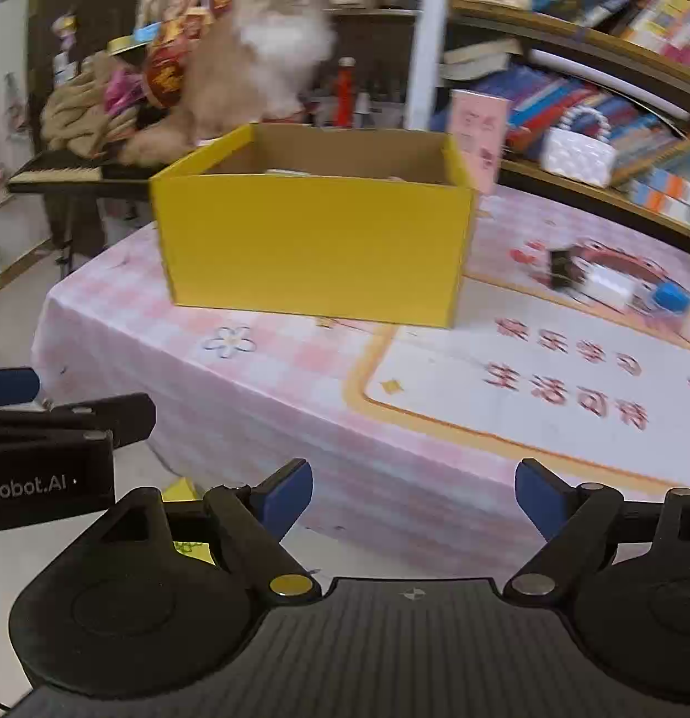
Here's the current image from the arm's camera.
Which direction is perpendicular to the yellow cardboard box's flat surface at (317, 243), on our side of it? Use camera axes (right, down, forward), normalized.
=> [-0.14, 0.68, -0.72]
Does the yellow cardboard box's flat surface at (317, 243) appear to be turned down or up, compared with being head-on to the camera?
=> Down
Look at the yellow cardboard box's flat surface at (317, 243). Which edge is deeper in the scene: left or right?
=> Left
